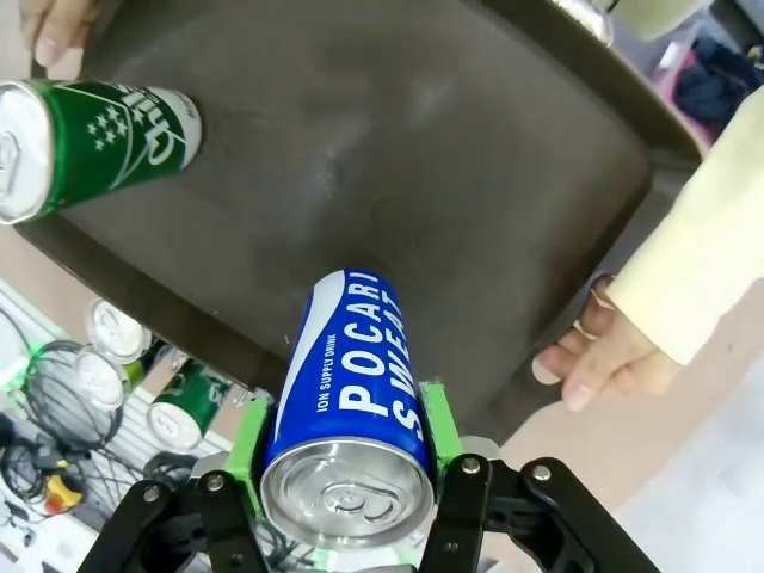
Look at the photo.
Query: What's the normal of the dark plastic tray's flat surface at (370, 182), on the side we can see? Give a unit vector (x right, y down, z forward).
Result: (0.00, 0.37, -0.93)
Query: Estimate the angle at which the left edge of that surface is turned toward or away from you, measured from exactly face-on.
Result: 2° away from me
